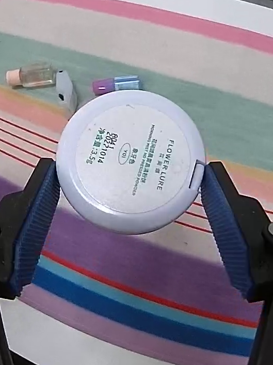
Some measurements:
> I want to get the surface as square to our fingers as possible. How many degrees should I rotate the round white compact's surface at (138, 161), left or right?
Turn it 1° right
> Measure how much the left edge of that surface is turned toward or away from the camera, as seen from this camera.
1° toward
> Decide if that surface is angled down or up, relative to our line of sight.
Up
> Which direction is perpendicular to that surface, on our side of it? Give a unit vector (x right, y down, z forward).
[0.01, -0.20, -0.98]
